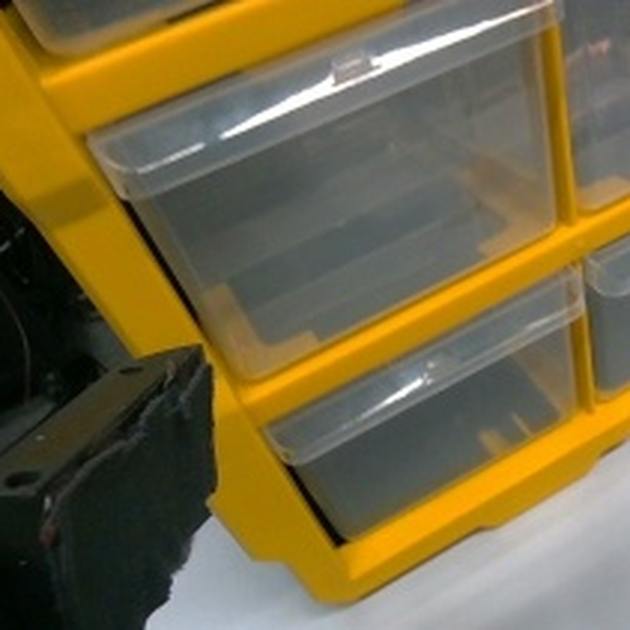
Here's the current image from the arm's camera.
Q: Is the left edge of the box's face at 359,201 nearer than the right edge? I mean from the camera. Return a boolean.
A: True
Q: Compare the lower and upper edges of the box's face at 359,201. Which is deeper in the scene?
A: The lower edge
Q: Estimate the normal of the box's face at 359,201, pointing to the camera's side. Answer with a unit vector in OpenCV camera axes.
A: (0.34, 0.51, -0.79)
